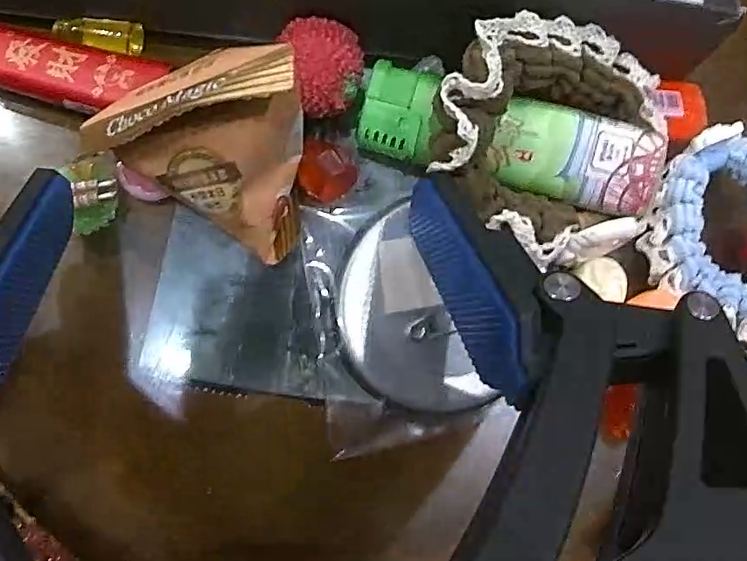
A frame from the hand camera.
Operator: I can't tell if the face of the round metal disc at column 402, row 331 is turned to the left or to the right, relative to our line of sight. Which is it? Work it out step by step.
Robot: Normal (right, down, forward): [0.15, -0.08, -0.99]
Result: To the right.
